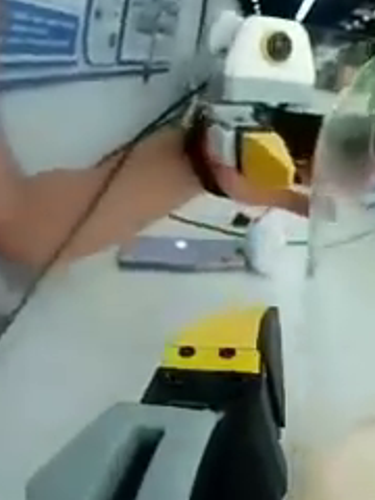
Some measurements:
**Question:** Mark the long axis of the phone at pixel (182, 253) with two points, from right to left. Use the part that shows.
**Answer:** (247, 254) and (118, 250)

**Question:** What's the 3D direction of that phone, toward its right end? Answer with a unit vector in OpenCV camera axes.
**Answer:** x=1.00, y=-0.01, z=0.07

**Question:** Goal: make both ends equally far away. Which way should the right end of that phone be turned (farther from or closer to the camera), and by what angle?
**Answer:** turn it closer to the camera by 3°

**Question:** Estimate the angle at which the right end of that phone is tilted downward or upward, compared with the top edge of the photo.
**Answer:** downward by 2°

